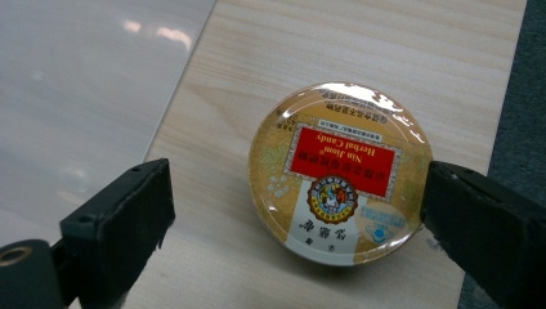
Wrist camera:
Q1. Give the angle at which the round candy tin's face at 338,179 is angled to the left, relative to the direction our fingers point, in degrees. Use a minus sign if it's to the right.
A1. 5

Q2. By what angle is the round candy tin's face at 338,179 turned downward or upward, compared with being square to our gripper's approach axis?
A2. Upward by 28 degrees.

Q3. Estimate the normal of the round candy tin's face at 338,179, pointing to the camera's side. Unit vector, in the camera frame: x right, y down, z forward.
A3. x=-0.07, y=-0.17, z=-0.98

